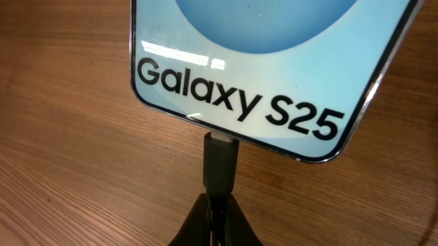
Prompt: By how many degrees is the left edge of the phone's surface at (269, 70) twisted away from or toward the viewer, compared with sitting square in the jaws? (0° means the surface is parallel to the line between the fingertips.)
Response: 19° away from the viewer

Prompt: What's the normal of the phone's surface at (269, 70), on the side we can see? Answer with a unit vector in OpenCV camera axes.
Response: (-0.32, 0.30, -0.90)

